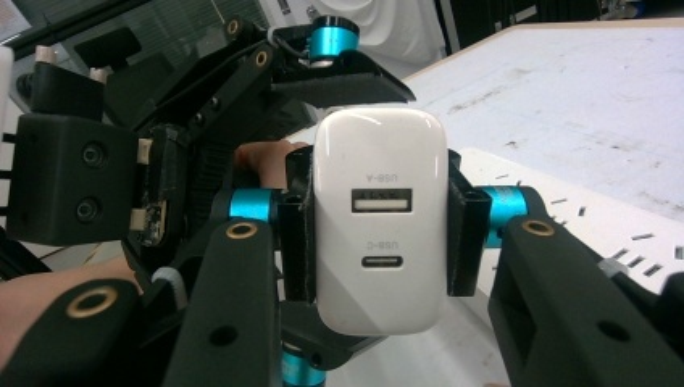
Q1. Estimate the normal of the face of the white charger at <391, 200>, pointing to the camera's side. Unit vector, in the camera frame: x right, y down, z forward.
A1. [-0.04, 0.08, -1.00]

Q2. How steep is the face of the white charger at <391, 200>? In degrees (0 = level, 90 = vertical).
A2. 65 deg

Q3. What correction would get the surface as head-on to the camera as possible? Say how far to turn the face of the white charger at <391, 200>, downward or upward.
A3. turn it 6 deg upward

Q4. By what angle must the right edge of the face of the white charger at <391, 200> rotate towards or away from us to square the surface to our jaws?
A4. turn it 3 deg away from us

